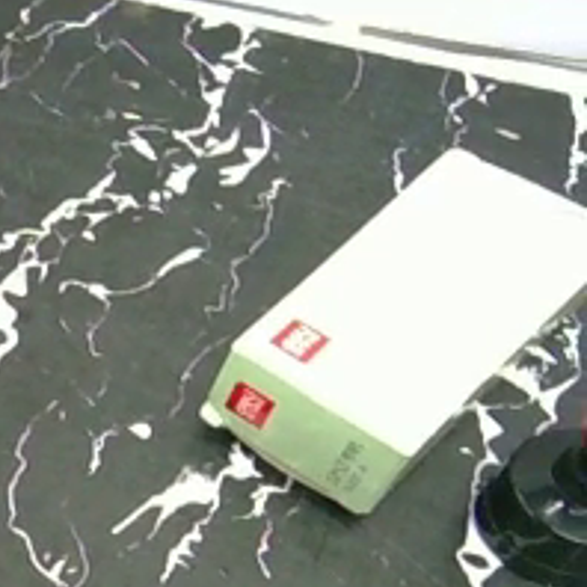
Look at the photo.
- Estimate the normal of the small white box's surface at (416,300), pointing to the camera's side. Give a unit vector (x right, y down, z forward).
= x=0.27, y=-0.64, z=-0.72
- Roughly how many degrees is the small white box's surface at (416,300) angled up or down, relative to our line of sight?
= up by 42 degrees
